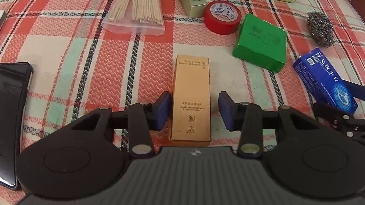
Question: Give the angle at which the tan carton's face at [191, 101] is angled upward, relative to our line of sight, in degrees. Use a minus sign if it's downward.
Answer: 24

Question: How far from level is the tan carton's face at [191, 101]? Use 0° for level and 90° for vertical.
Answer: 2°

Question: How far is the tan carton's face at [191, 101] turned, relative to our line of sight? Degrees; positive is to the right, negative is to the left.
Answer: 7

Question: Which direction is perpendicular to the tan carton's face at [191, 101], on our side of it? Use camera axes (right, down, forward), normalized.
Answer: [0.07, -0.39, -0.92]

